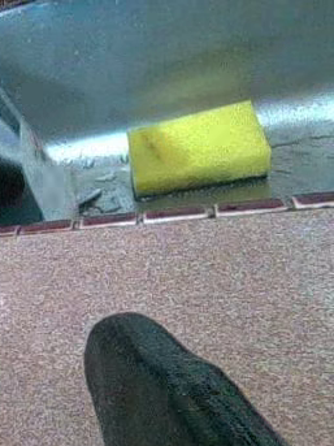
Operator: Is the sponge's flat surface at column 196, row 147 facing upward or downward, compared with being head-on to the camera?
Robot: Upward
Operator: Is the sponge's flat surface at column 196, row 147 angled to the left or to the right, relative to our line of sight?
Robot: To the left
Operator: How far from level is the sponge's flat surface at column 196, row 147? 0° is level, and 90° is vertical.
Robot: 17°
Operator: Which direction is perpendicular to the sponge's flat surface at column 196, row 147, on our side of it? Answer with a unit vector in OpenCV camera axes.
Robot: [-0.13, -0.58, -0.81]
